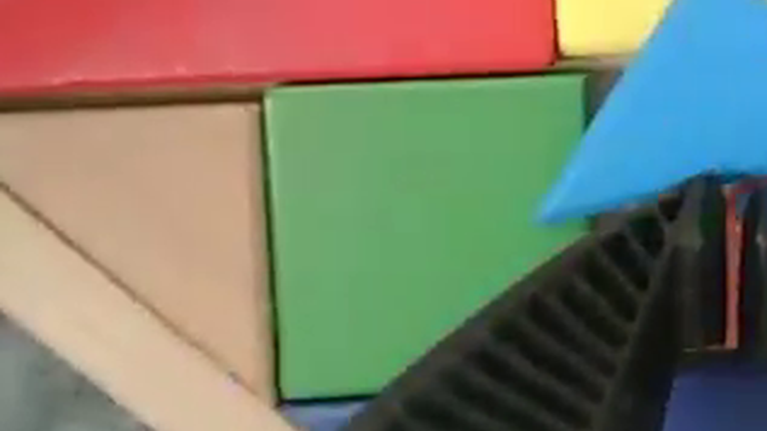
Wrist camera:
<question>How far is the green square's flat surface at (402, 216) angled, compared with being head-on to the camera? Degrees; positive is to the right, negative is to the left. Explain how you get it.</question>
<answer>Normal (right, down, forward): x=-0.23, y=0.24, z=-0.94
Result: -13</answer>
